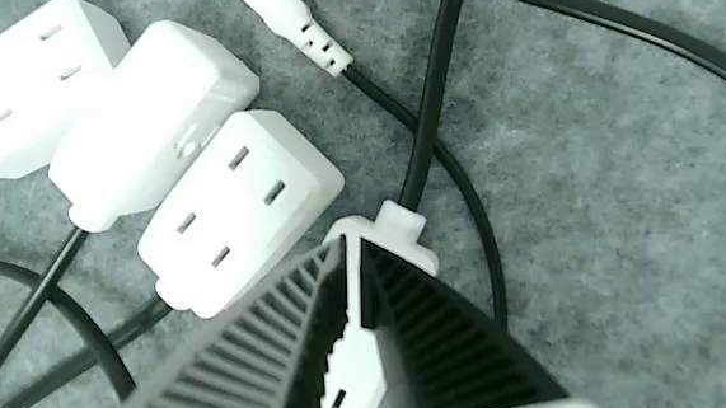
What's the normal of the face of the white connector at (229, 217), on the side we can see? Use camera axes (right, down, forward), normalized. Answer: (-0.23, 0.14, -0.96)
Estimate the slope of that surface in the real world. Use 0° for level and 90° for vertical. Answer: 6 deg
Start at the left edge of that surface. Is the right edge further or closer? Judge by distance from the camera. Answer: Closer
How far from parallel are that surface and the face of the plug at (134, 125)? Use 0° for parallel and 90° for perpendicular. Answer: 11 deg
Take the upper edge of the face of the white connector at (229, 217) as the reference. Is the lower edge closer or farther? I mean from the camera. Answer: Farther
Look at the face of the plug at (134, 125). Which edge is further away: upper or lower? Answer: Lower
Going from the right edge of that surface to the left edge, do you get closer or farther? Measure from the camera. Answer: Farther
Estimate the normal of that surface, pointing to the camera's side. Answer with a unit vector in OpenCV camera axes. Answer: (-0.12, 0.31, -0.94)
